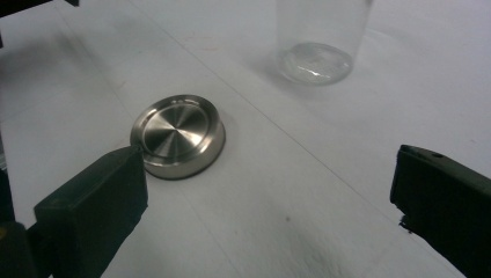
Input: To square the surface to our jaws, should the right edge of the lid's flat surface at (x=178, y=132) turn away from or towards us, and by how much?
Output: Turn it away from us by 8 degrees
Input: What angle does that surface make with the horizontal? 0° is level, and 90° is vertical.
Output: 1 degree
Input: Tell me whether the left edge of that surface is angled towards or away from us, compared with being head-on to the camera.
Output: Away
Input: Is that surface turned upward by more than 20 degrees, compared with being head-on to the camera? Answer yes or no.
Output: Yes
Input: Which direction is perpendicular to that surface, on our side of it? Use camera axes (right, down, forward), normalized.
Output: (-0.13, -0.58, -0.81)
